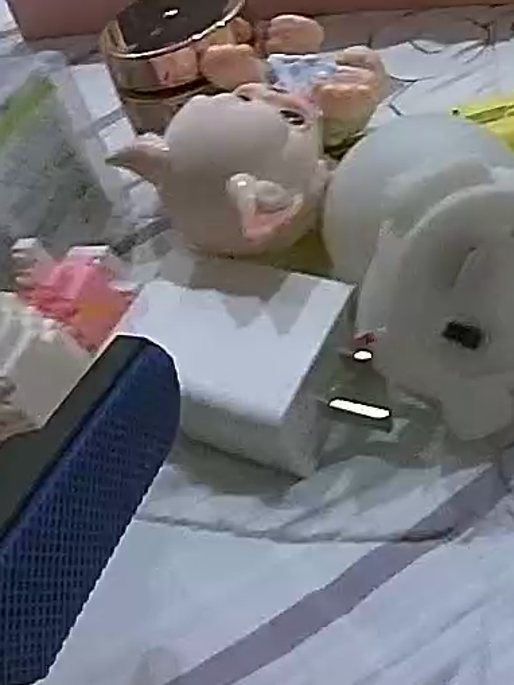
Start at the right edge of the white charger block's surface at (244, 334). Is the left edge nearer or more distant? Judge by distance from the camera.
More distant.
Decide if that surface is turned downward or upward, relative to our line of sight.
Up.
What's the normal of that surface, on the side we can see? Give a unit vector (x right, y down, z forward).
x=-0.31, y=-0.61, z=-0.73
